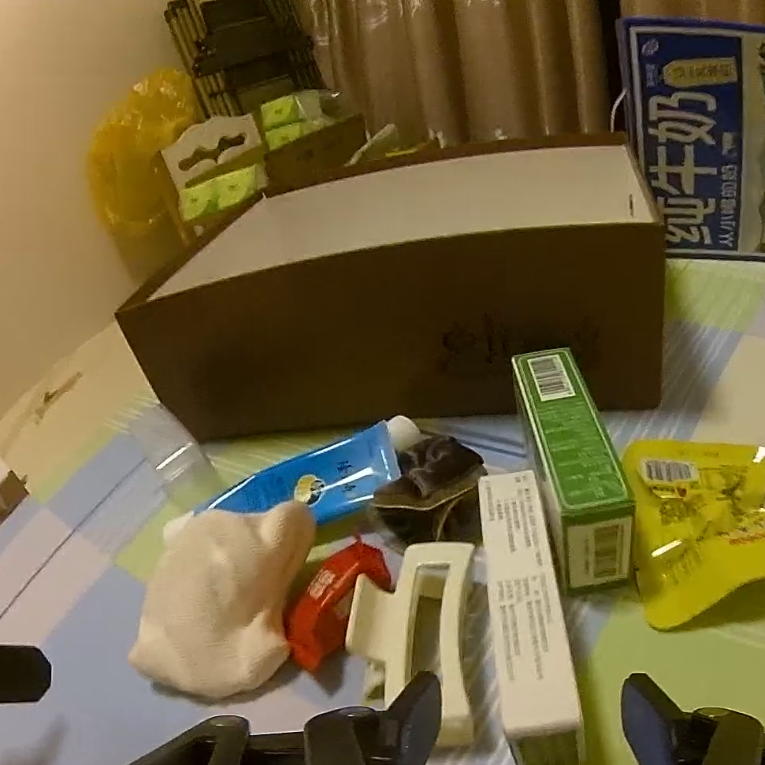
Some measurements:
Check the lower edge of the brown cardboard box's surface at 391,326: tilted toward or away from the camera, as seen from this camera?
away

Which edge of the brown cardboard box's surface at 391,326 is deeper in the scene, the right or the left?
the left edge

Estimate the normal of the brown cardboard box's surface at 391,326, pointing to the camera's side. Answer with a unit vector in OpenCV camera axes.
[-0.24, 0.59, -0.77]

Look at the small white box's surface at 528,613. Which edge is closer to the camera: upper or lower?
the lower edge

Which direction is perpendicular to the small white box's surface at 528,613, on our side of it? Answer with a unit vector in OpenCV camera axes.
[-0.26, -0.84, -0.49]

